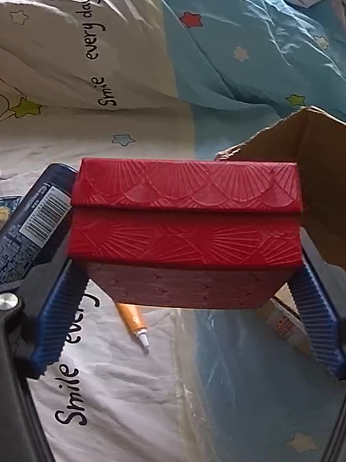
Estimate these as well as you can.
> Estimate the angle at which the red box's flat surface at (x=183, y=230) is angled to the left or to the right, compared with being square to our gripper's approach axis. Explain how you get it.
Normal (right, down, forward): x=-0.07, y=-0.23, z=-0.97
Fingers: x=0.03, y=-0.49, z=0.87
Result: To the left by 3°
